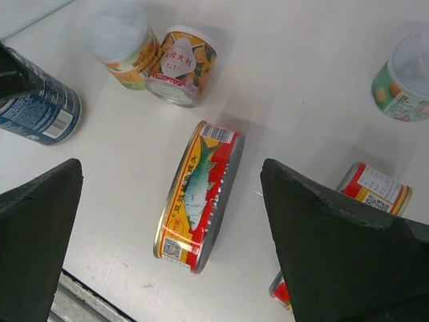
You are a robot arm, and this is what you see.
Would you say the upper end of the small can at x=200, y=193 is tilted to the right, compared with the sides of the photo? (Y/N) Y
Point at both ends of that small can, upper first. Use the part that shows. x=223, y=126 and x=175, y=265
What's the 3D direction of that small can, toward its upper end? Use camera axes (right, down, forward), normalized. [0.32, -0.94, 0.12]
